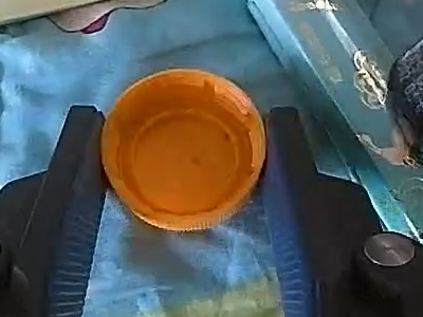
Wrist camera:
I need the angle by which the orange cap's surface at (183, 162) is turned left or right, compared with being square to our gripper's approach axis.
4° right
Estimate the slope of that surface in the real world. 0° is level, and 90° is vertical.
13°
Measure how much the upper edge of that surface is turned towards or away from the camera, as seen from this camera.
9° away from the camera
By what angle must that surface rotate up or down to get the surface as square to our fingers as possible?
turn it 42° down
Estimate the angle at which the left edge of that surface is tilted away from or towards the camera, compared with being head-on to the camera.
4° towards the camera
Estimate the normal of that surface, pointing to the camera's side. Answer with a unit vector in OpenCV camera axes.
(0.11, -0.16, -0.98)
